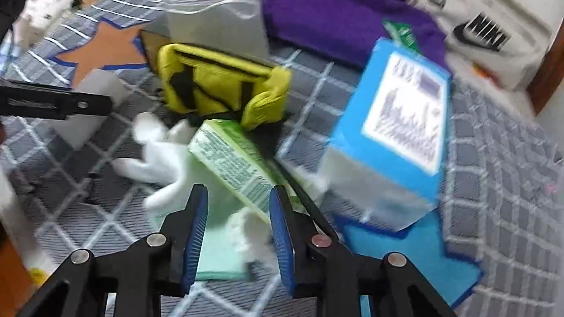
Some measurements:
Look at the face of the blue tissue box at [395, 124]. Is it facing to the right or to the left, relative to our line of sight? Right
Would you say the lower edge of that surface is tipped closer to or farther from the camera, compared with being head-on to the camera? Closer
